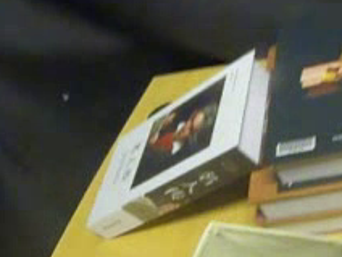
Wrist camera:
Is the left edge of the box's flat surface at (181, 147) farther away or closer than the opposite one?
farther away
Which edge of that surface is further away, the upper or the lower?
upper
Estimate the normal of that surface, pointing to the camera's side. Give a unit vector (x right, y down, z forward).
x=-0.74, y=-0.57, z=-0.37
